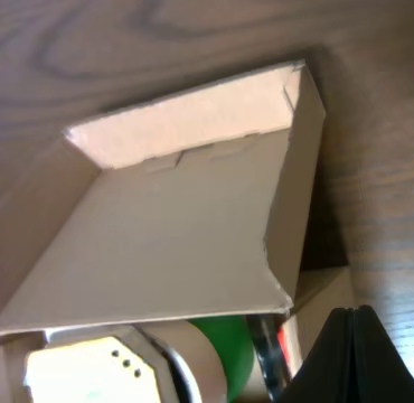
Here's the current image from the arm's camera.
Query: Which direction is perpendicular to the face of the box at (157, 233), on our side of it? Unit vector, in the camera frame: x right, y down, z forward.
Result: x=-0.55, y=-0.62, z=-0.56
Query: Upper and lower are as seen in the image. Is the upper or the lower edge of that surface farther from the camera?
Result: the upper edge
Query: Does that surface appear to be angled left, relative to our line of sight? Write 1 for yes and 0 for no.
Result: 1
